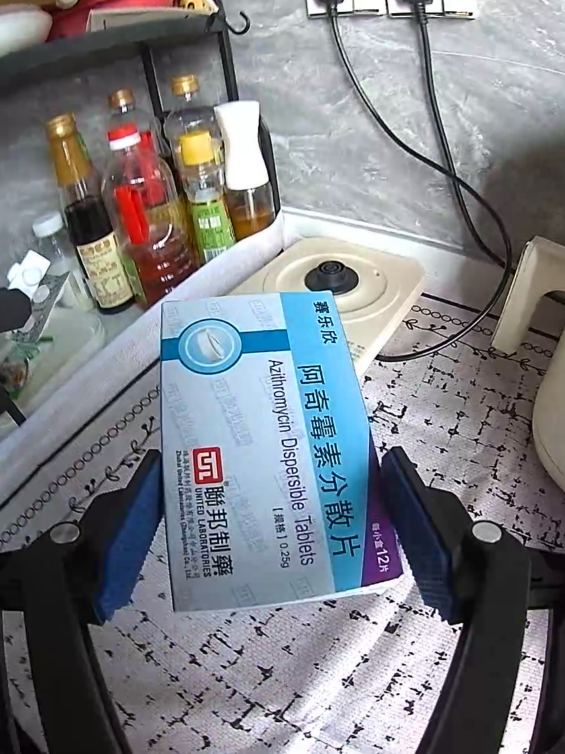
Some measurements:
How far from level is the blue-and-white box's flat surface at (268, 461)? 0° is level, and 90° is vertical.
18 degrees
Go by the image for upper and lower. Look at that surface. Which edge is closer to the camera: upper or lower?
lower
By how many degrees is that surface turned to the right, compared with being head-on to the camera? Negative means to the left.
2
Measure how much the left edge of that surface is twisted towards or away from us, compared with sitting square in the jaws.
2 degrees towards
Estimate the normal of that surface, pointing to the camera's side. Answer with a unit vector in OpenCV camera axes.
(0.06, -0.48, -0.88)
